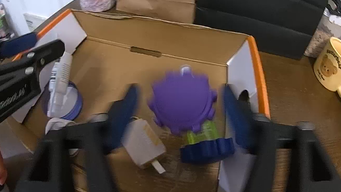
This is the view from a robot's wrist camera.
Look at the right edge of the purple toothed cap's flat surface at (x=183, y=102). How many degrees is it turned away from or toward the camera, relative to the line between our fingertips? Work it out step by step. Normal (right, down, forward): (-0.03, -0.28, -0.96)
Line between the fingertips: (1.00, 0.01, -0.06)
Result: 1 deg away
